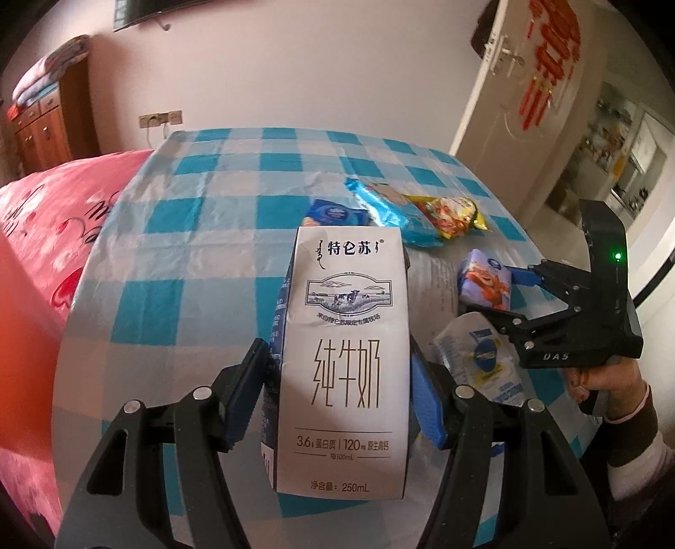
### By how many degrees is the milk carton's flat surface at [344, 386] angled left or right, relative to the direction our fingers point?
5° left

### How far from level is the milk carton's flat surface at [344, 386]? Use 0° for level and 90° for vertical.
17°

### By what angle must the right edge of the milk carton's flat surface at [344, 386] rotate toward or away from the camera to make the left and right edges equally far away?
0°

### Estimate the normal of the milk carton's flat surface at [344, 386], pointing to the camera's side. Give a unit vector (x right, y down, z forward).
(-0.03, -0.50, -0.86)

